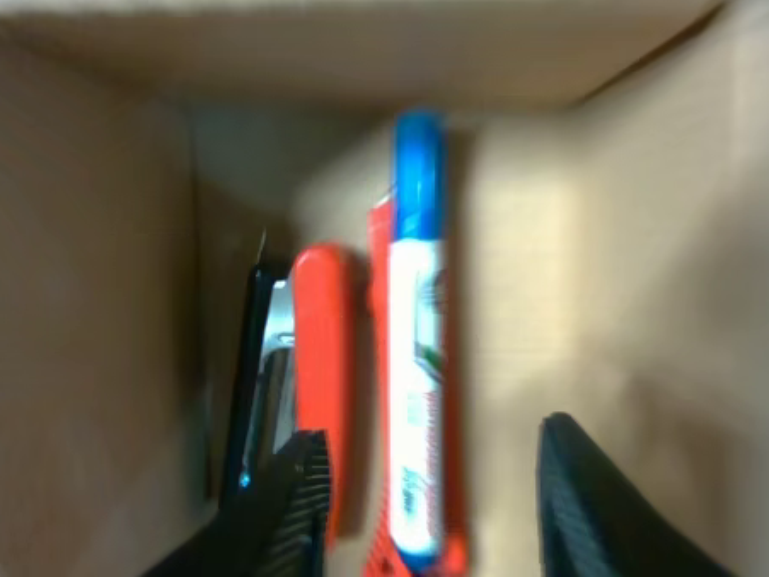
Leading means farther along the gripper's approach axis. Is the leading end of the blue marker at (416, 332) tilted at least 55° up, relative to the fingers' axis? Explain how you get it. Ends: upper (417, 111); lower (415, 572)
Axis, lower to upper (right, down, forward): x=0.00, y=-1.00, z=-0.05
Fingers: x=0.06, y=-0.45, z=0.89
Result: Yes
